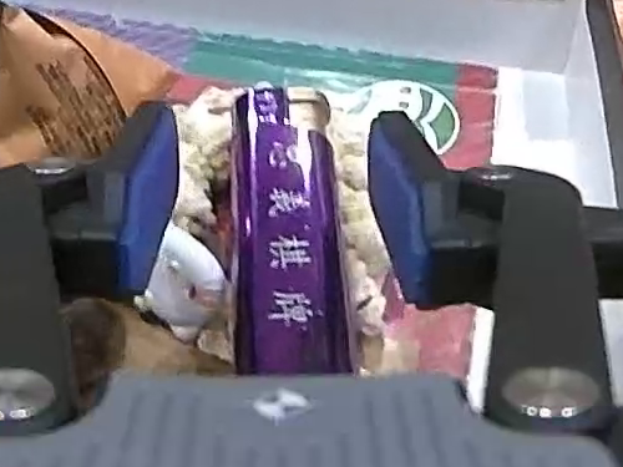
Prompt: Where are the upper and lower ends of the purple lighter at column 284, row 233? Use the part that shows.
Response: column 269, row 85 and column 300, row 380

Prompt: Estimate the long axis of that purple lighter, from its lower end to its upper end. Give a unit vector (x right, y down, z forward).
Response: [-0.10, -0.78, 0.61]

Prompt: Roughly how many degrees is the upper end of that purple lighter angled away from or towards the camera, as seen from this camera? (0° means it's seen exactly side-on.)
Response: 39° away from the camera.

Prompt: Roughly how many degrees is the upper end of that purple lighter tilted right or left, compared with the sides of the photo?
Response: 6° left.

